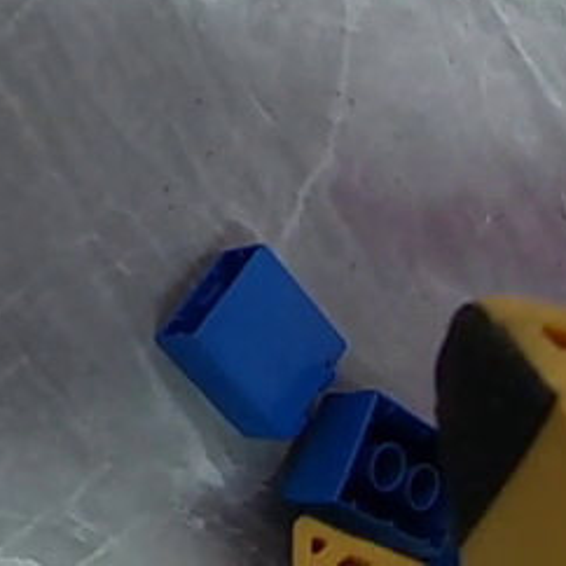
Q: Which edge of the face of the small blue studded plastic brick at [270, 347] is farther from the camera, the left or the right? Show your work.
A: Normal (right, down, forward): [0.67, -0.09, -0.74]
Result: right
